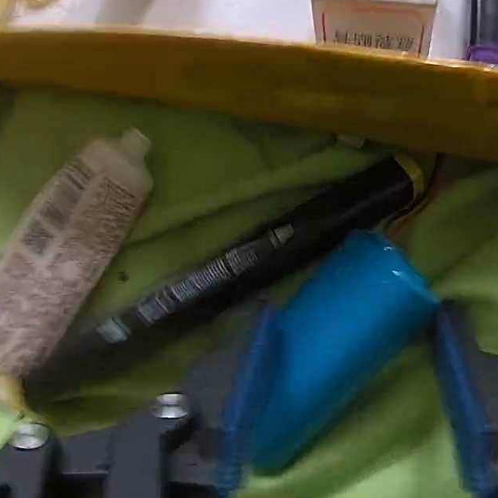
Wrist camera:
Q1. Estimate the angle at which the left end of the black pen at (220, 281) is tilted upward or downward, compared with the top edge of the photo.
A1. down by 30 degrees

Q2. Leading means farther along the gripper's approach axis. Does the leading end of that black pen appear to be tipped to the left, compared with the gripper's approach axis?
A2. no

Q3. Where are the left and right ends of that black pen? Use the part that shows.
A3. (26, 395) and (417, 164)

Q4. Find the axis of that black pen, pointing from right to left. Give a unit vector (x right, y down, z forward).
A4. [-0.86, 0.51, 0.04]

